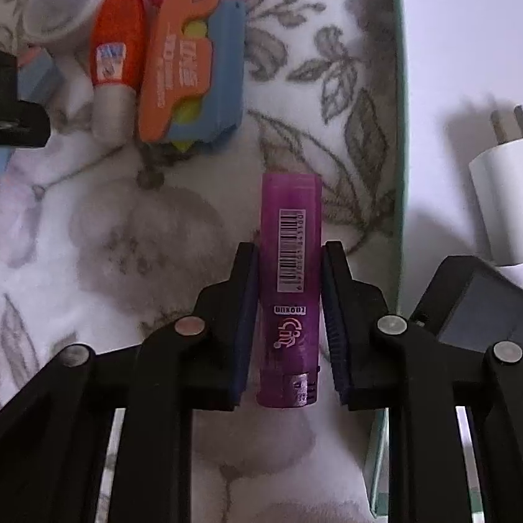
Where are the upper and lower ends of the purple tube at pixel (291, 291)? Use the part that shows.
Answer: (291, 173) and (290, 407)
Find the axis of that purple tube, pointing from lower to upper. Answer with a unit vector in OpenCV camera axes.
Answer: (0.01, -1.00, -0.04)
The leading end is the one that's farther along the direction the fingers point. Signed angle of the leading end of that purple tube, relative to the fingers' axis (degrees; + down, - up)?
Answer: -61
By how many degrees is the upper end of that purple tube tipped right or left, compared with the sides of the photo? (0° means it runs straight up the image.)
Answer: 0 degrees.
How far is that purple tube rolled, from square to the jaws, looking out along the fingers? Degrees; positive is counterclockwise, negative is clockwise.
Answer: 0
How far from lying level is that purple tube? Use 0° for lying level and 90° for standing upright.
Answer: 3 degrees.
